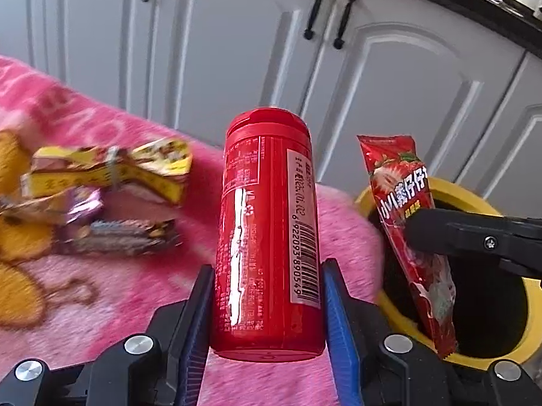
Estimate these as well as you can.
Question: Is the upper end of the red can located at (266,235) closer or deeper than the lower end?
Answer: deeper

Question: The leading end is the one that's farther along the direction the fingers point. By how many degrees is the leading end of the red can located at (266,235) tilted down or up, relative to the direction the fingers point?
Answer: up by 39°

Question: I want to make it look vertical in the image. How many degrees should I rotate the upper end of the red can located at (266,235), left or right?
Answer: 0°

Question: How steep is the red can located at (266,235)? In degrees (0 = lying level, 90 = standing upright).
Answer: 12°

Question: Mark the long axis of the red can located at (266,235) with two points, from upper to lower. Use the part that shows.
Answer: (266,107) and (266,362)

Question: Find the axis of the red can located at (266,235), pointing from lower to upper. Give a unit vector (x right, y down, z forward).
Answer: x=-0.01, y=-0.84, z=0.55

